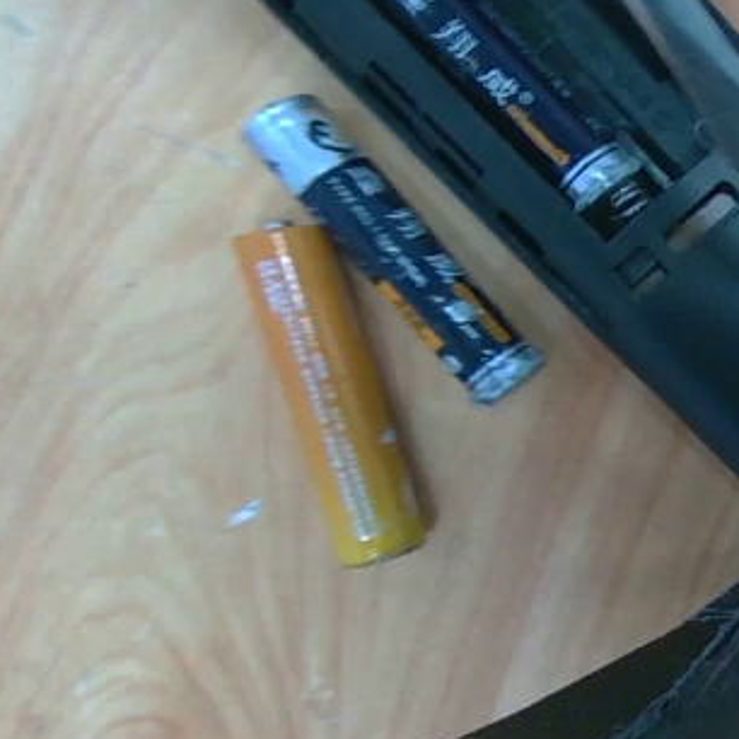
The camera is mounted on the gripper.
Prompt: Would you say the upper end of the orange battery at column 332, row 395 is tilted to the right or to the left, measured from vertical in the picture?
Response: Left.

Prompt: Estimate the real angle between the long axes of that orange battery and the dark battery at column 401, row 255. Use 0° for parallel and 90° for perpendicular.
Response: 22 degrees.

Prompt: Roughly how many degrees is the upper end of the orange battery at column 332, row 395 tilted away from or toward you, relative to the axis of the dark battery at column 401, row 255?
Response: Toward by 4 degrees.

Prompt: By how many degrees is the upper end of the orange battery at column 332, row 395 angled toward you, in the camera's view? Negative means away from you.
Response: -5

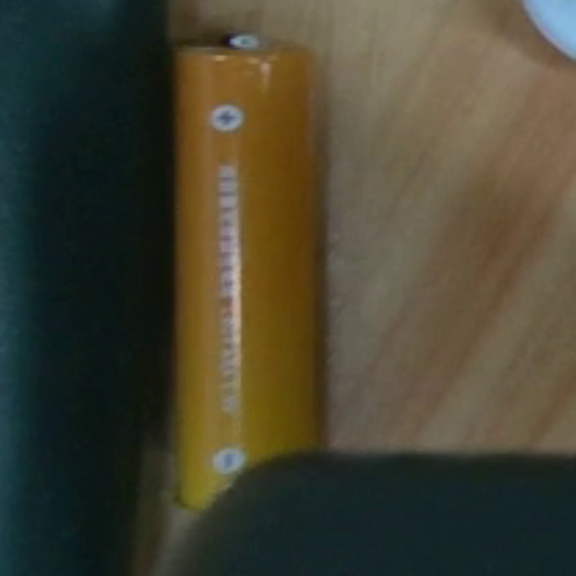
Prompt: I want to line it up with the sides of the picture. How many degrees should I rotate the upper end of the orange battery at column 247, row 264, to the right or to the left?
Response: Turn it left by 1 degree.

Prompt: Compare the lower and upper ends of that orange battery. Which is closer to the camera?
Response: Upper.

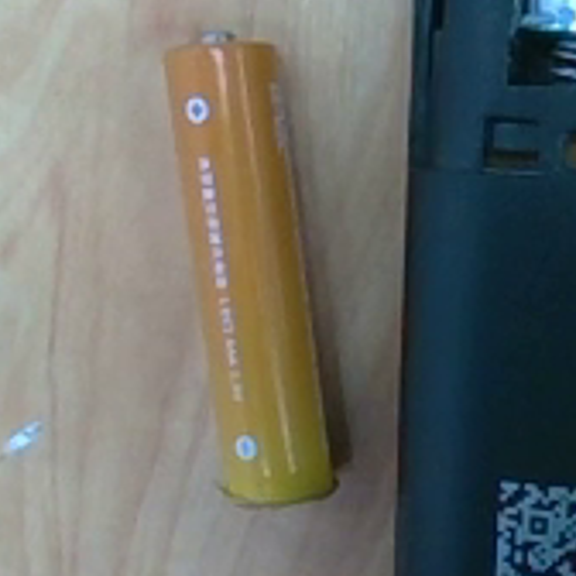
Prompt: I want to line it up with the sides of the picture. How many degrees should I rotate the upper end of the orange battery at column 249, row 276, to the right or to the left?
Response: Turn it right by 7 degrees.

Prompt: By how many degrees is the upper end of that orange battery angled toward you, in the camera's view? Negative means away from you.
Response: 1

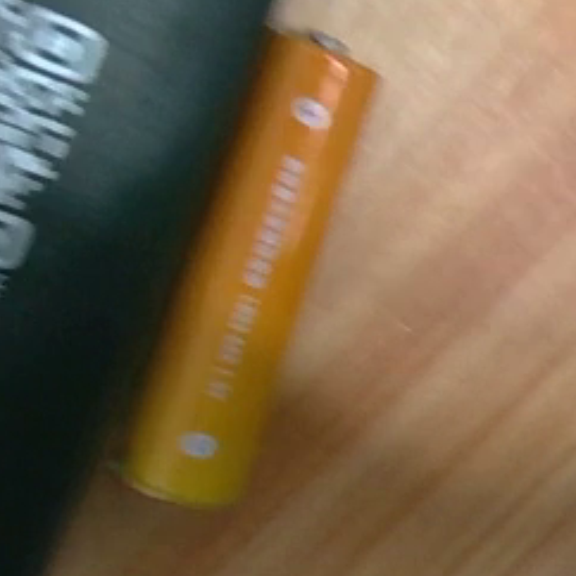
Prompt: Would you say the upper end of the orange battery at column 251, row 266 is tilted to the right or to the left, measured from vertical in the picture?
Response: Right.

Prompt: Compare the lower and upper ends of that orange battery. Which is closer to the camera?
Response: Upper.

